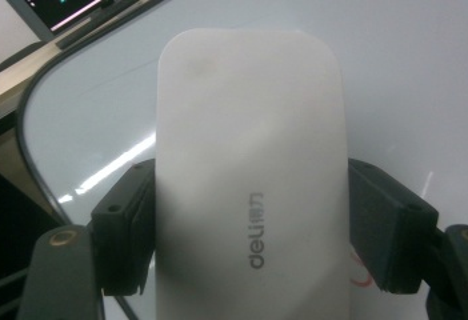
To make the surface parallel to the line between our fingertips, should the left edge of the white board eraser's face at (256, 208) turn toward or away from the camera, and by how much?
Turn it away from the camera by 3°
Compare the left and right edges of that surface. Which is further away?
Right
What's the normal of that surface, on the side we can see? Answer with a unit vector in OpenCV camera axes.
(0.10, -0.10, -0.99)
